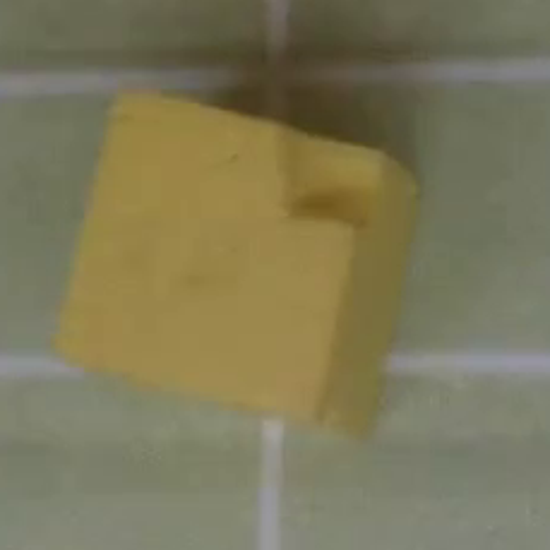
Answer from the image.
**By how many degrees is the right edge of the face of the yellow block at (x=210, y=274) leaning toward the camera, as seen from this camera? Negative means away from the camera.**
14

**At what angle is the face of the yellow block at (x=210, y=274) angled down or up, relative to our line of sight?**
4 degrees up

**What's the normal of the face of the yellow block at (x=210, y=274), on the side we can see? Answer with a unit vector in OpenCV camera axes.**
[-0.21, -0.06, -0.98]

